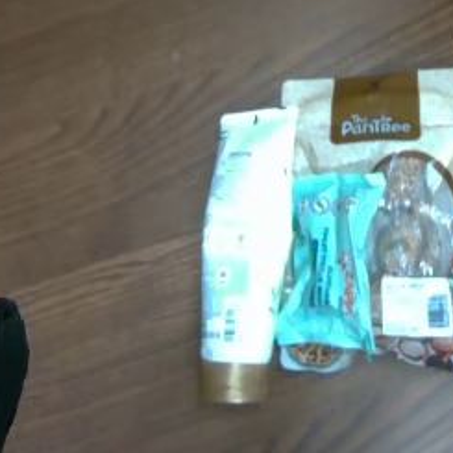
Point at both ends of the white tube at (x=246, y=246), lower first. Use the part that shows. (x=233, y=403) and (x=258, y=104)
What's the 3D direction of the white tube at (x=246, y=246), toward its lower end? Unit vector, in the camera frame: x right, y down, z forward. (-0.08, 0.98, -0.19)
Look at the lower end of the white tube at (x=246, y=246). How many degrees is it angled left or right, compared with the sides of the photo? 5 degrees left
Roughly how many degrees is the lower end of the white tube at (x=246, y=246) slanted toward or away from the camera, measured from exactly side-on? 10 degrees toward the camera
